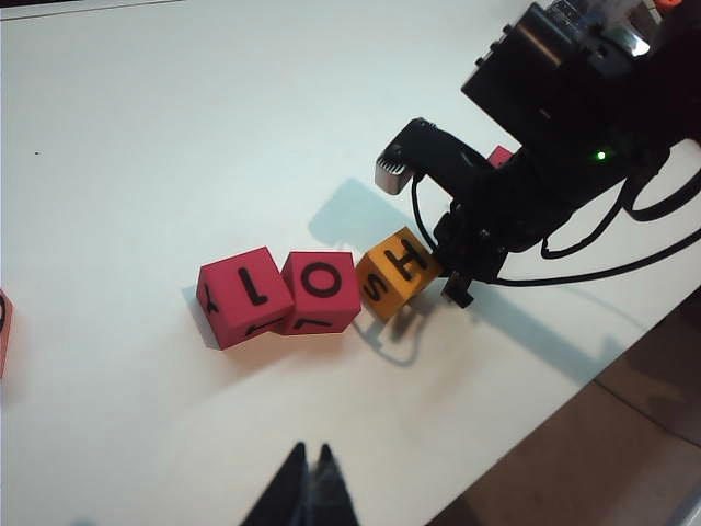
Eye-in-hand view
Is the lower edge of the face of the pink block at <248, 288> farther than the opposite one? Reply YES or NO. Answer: NO
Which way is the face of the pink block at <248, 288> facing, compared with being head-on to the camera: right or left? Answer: Right.
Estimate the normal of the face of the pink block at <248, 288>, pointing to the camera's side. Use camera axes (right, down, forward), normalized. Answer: (0.43, -0.39, -0.82)
